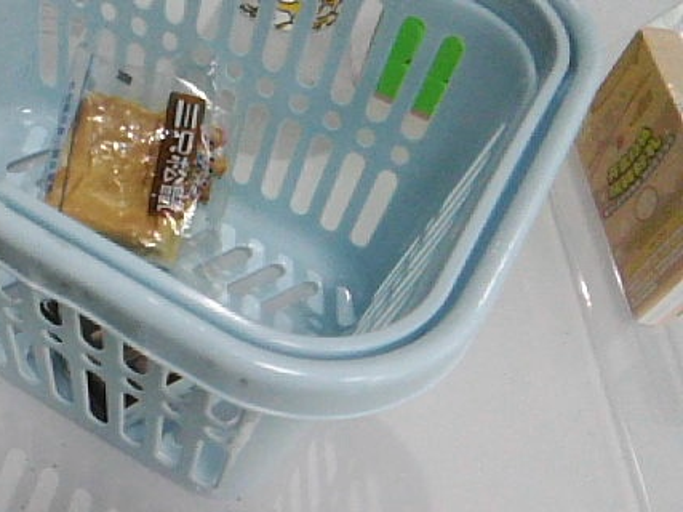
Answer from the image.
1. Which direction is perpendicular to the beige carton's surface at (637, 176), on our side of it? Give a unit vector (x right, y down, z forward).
x=-0.95, y=-0.09, z=-0.29
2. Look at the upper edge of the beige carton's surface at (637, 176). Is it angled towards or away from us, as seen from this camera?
Away from us
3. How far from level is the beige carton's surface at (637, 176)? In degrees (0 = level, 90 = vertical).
89°
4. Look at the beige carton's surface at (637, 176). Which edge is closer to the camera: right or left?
The right edge
